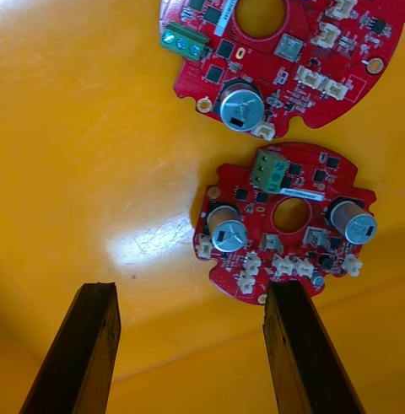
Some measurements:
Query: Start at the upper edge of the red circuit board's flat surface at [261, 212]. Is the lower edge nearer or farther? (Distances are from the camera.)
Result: Farther.
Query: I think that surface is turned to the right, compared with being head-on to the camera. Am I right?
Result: Yes.
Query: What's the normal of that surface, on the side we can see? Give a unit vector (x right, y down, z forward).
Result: x=0.14, y=0.44, z=-0.89
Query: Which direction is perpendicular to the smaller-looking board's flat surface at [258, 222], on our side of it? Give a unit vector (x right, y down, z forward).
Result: x=0.14, y=0.44, z=-0.88
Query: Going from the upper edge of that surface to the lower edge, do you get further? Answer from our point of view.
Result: Yes.
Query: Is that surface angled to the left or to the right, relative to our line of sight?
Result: Right.
